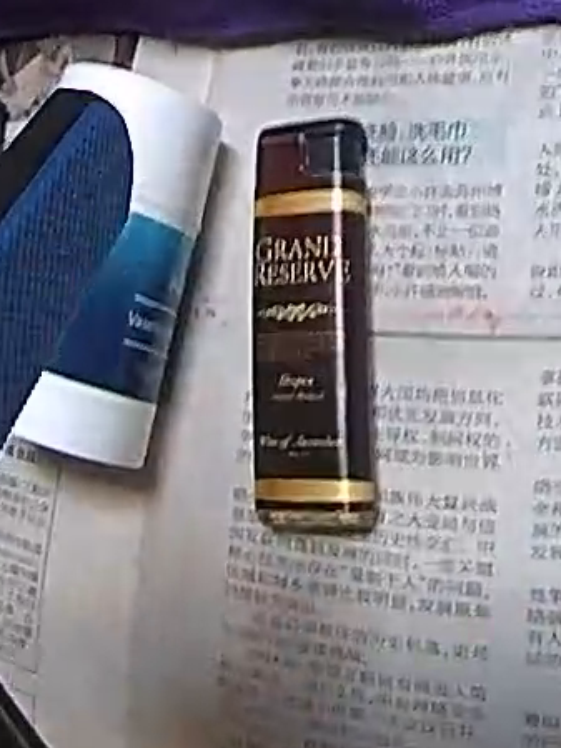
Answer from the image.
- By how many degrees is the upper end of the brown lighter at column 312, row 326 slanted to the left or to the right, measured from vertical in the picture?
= 0 degrees
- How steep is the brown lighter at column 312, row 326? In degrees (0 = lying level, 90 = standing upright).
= 1 degree
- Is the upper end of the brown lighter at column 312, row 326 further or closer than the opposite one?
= further
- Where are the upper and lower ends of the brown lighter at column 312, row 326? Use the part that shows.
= column 315, row 117 and column 317, row 532
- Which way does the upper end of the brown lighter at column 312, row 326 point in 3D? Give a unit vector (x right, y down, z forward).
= (0.03, -0.99, 0.14)
